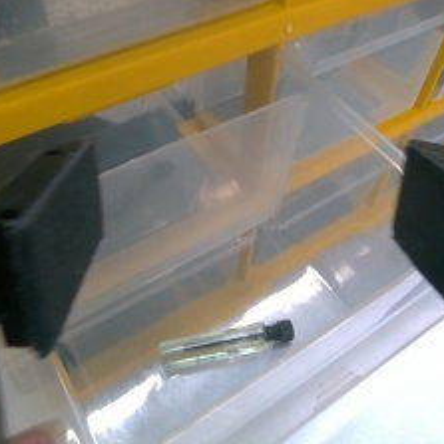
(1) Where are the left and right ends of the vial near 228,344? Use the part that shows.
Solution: 162,360 and 294,329
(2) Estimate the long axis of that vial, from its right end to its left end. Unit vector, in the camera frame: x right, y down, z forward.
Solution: [-0.97, 0.18, -0.15]
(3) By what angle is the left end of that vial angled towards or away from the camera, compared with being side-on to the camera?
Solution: towards by 6°
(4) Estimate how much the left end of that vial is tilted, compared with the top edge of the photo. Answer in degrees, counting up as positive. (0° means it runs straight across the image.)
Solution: -13
